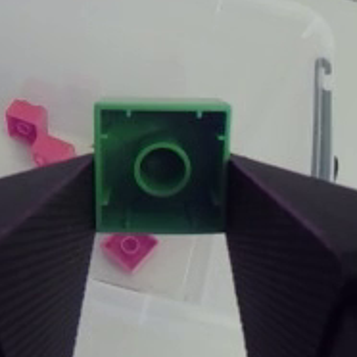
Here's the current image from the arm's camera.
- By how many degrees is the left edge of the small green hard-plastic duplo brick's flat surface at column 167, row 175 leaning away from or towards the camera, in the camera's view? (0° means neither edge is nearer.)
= 2° towards the camera
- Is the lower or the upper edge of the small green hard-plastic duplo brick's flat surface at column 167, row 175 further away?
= The lower edge
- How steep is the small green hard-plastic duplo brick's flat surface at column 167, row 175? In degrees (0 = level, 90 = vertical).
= 43°
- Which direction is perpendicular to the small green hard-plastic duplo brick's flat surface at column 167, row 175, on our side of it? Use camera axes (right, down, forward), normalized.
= [0.06, 0.32, -0.95]
